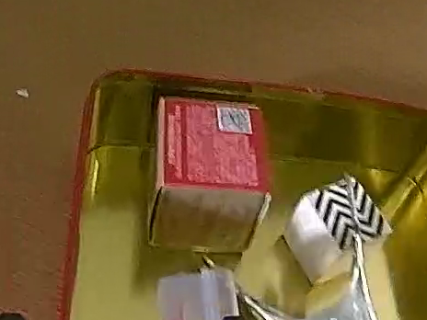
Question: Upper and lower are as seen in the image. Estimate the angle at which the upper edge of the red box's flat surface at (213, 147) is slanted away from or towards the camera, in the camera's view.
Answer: away by 35°

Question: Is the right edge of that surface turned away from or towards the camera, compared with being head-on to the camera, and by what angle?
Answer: away by 9°

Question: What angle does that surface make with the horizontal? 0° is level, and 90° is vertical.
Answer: 6°

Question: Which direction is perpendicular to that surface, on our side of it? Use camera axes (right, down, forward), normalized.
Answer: [0.13, -0.55, -0.83]

